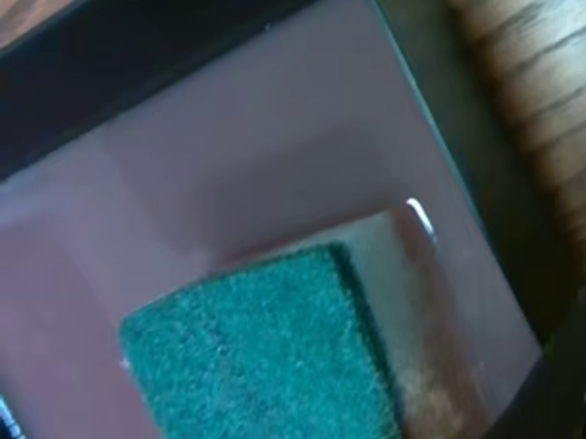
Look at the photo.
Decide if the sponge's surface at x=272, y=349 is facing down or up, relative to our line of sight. Down.
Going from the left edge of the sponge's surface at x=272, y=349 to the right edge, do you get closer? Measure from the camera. Yes.
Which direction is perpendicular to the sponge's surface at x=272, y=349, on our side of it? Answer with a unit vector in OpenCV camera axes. [-0.59, 0.31, -0.74]
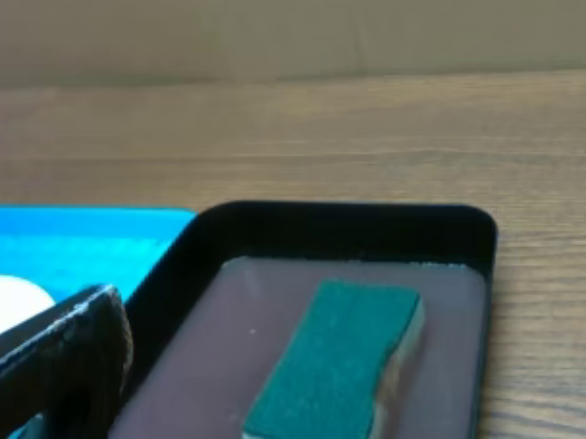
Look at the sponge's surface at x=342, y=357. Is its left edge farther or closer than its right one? Farther.
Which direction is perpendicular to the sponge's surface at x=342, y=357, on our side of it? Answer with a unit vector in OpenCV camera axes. [-0.20, -0.80, -0.56]
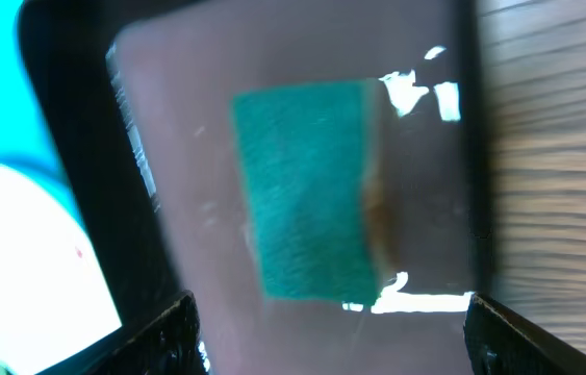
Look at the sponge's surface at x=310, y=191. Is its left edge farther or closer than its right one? Farther.
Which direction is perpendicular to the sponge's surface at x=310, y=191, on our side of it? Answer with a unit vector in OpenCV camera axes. [-0.40, 0.29, -0.87]
